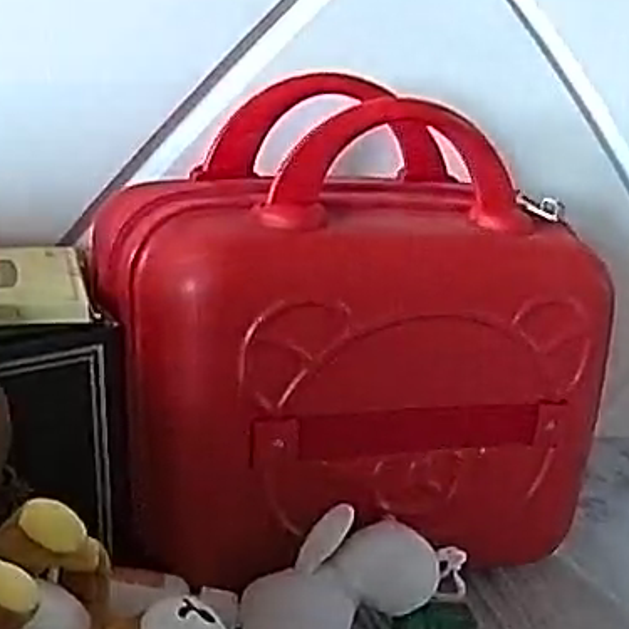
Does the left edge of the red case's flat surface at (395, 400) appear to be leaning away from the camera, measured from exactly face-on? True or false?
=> false
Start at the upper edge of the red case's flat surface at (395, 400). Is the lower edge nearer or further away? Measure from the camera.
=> further away
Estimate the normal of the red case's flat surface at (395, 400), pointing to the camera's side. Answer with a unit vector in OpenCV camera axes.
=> [0.46, 0.31, -0.83]
